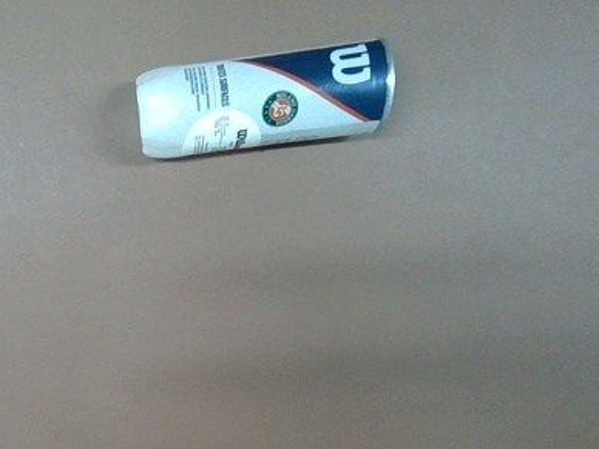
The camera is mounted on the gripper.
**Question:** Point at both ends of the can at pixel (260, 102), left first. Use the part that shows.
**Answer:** (138, 119) and (394, 83)

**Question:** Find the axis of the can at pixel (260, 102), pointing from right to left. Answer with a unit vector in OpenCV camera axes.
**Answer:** x=-0.97, y=0.09, z=-0.23

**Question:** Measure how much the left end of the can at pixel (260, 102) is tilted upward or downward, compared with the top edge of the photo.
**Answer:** 8 degrees downward.

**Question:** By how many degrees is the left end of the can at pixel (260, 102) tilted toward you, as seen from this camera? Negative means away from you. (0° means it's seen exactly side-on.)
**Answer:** 11

